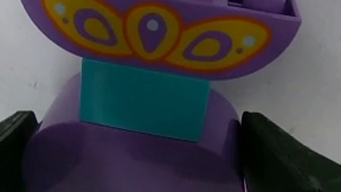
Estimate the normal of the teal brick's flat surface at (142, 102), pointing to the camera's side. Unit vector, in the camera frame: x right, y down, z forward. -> (-0.13, 0.57, -0.81)
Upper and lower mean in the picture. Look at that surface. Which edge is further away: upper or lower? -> The lower edge
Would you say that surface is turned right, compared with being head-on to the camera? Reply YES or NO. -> NO
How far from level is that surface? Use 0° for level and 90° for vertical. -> 6 degrees
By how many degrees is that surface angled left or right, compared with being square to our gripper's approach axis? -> 9 degrees left
